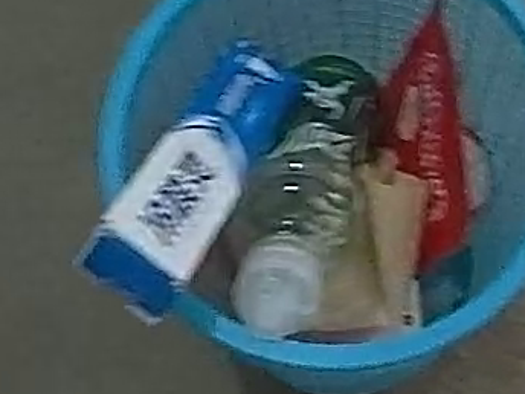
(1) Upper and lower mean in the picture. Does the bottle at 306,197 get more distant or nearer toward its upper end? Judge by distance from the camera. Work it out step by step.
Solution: Ends: upper 349,59; lower 255,332
Axis, lower to upper (right, down, forward): x=0.25, y=-0.59, z=0.77
Result: more distant
